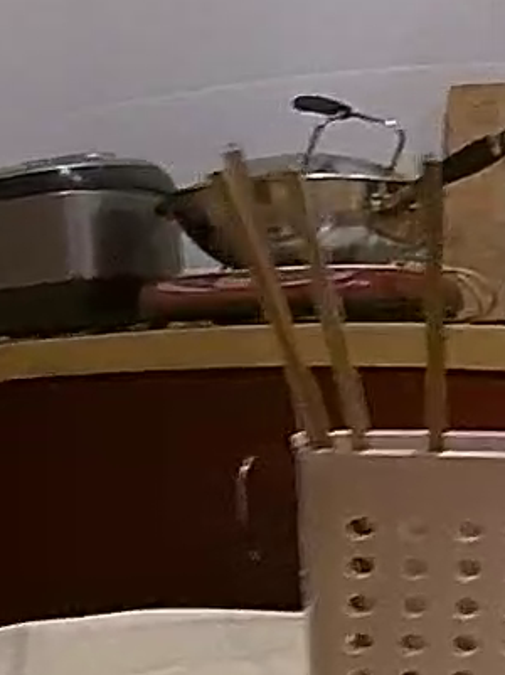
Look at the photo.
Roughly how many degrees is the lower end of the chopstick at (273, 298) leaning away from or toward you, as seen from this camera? Away from me by 9°.
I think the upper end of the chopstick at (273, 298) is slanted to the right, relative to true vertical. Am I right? No.
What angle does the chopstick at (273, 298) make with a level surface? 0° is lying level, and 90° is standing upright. 72°.
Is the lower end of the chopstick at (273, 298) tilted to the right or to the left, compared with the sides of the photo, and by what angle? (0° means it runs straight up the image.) To the right by 18°.
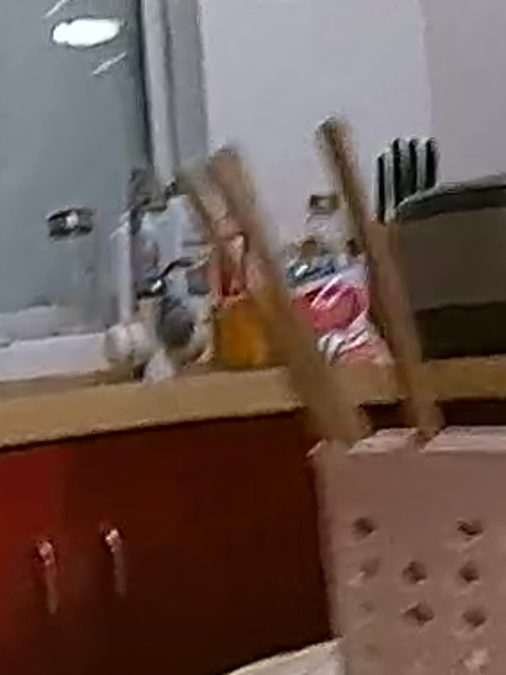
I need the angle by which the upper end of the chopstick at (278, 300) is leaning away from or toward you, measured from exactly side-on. Away from me by 3°.
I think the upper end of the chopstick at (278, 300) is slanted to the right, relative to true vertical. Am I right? No.
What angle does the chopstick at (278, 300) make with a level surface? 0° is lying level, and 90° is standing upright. 73°.
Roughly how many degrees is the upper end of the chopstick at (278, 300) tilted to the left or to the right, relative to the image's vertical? To the left by 23°.
